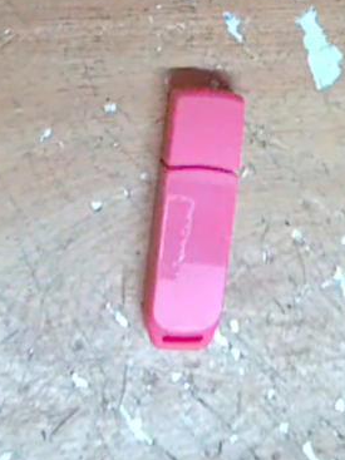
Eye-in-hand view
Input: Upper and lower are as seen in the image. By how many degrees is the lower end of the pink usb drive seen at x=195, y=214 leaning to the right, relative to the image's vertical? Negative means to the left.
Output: -6
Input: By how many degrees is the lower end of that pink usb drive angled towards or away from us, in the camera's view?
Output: 14° away
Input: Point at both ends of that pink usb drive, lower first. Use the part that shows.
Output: x=182, y=351 and x=208, y=87
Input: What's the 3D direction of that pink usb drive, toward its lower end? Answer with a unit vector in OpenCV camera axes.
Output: x=-0.10, y=0.96, z=0.25
